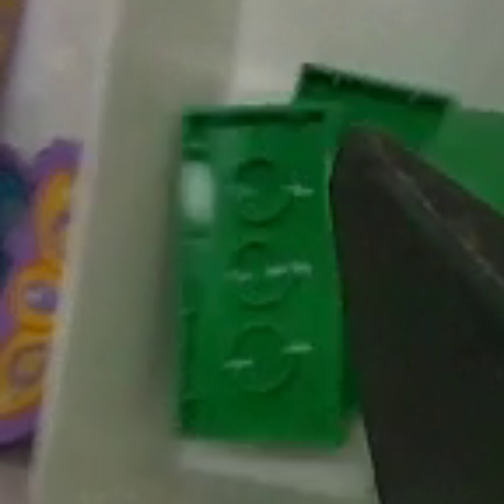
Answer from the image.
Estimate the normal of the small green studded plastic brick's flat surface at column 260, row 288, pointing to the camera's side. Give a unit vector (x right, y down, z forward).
x=-0.37, y=-0.12, z=-0.92
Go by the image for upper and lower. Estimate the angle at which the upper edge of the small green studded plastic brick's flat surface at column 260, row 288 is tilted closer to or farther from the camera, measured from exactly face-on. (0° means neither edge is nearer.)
6 deg farther from the camera.
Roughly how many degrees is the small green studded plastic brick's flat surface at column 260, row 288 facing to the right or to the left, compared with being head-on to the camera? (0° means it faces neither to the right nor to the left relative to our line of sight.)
22 deg to the left.
